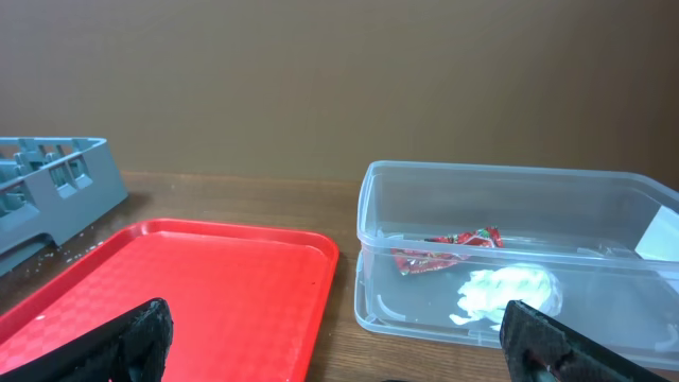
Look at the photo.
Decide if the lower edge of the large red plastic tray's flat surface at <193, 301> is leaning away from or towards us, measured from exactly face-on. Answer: Towards us
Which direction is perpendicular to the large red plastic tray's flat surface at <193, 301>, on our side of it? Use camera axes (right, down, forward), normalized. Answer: x=-0.01, y=-0.89, z=-0.45
